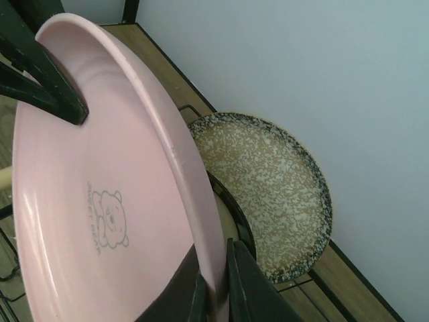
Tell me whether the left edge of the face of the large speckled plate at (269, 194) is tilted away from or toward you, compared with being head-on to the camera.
Away from me
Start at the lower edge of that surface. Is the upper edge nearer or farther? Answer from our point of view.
Nearer
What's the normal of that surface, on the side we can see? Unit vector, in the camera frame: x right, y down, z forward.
[-0.51, 0.25, -0.82]
